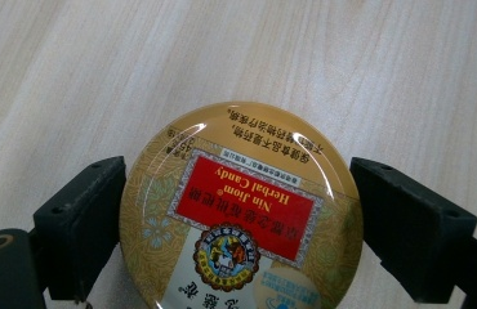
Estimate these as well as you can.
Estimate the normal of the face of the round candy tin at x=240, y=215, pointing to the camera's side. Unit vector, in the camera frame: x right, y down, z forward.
x=0.11, y=-0.18, z=-0.98
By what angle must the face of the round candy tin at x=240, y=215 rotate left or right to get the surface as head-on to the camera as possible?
Turn it left by 7°
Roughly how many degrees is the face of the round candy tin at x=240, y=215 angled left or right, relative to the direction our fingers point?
Right by 1°
